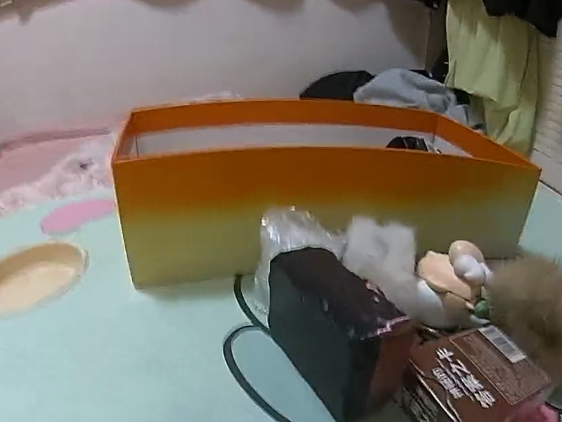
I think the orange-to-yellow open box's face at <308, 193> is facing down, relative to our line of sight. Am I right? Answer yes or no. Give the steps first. Normal (right, down, forward): [0.25, 0.44, -0.86]
Result: yes
